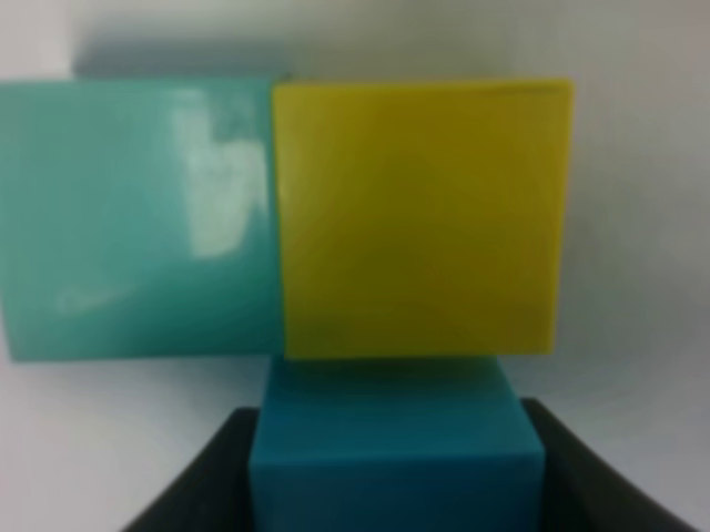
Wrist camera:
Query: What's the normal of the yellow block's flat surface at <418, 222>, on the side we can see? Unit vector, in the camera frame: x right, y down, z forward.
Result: x=0.02, y=0.28, z=-0.96
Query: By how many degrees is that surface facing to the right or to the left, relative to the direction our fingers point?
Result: to the left by 1 deg
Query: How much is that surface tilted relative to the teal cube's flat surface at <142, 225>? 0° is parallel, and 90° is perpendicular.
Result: 2 deg
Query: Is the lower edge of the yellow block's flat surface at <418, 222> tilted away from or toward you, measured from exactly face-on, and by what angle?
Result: away from me by 13 deg
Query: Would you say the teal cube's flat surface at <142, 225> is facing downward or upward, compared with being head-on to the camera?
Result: downward
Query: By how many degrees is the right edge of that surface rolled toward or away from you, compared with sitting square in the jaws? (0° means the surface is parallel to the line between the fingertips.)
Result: away from me by 1 deg
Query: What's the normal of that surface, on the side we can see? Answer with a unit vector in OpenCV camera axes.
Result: x=0.05, y=0.28, z=-0.96
